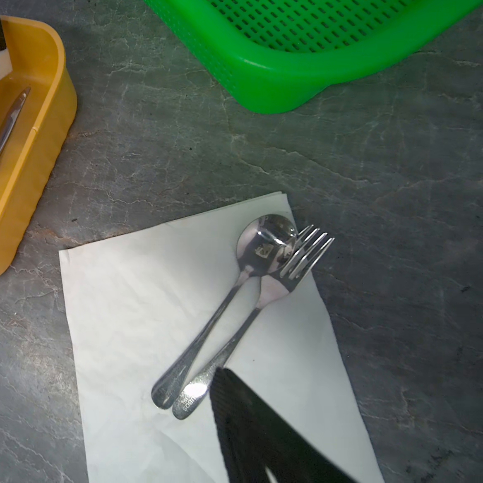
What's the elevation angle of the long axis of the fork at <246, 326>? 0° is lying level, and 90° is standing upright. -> 0 deg
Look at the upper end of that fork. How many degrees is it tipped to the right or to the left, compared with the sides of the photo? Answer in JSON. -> {"direction": "right", "degrees": 39}
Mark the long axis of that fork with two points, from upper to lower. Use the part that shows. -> <323, 230> and <174, 415>
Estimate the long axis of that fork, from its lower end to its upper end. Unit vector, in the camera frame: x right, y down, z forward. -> x=0.58, y=-0.78, z=0.24
